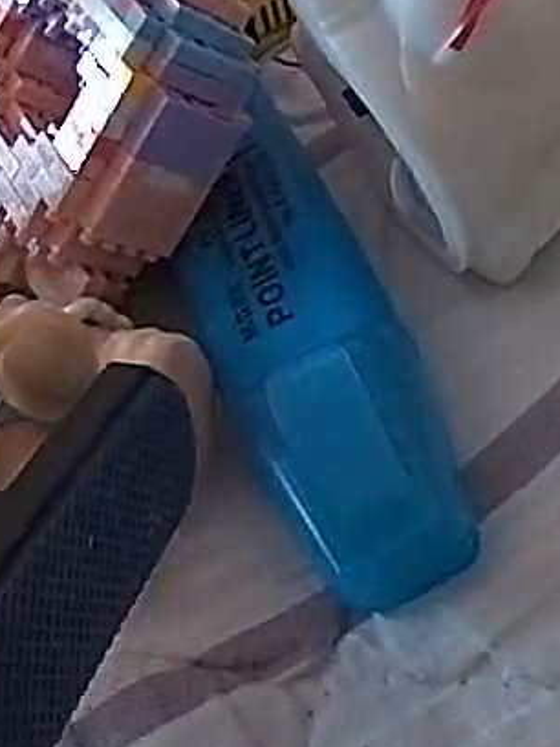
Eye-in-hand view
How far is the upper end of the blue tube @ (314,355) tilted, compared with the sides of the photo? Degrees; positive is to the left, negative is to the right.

21

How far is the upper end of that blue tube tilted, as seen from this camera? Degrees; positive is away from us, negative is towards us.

43

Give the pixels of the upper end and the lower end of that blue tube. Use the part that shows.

(224,105) and (418,598)

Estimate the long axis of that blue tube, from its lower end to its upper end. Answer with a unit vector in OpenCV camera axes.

(-0.25, -0.72, 0.64)

